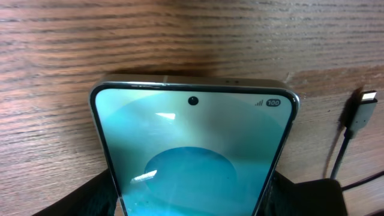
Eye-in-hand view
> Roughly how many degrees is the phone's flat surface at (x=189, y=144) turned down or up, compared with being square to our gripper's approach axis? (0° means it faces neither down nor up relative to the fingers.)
6° down
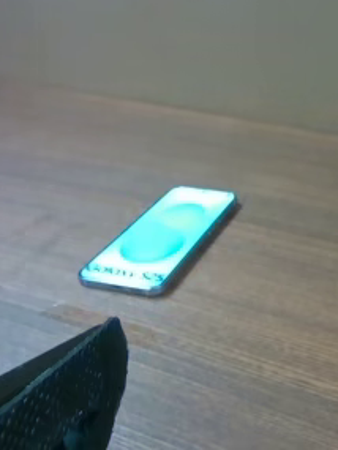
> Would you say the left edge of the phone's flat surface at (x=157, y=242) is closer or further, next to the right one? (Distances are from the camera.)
further
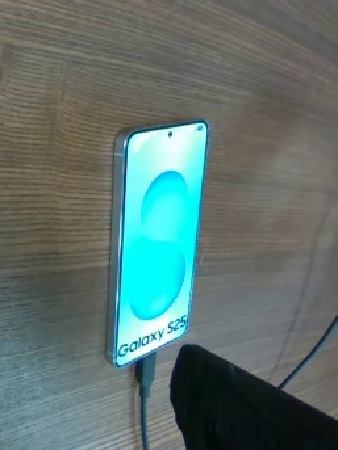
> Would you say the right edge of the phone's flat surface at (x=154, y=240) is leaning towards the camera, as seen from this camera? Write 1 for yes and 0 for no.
0
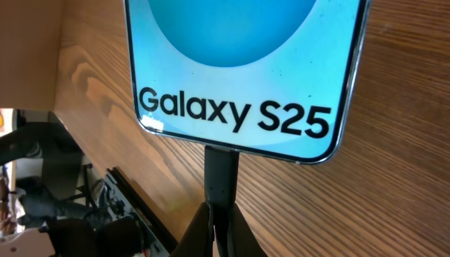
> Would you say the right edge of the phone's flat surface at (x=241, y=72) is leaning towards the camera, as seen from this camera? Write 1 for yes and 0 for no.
1
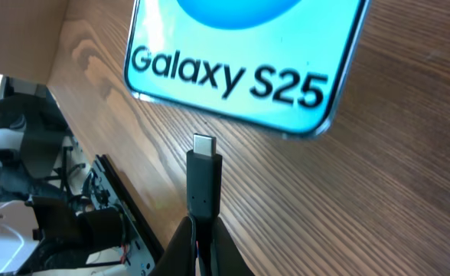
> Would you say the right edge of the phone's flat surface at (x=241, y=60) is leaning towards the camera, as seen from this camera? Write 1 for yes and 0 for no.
1
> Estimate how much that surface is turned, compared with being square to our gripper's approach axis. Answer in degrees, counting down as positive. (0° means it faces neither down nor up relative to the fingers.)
-23
